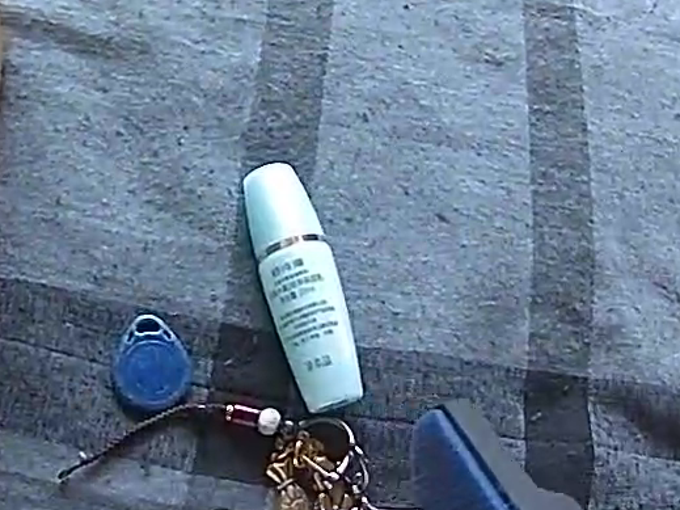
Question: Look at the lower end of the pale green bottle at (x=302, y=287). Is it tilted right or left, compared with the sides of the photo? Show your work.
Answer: Ends: lower (x=341, y=408); upper (x=260, y=166)
Result: right

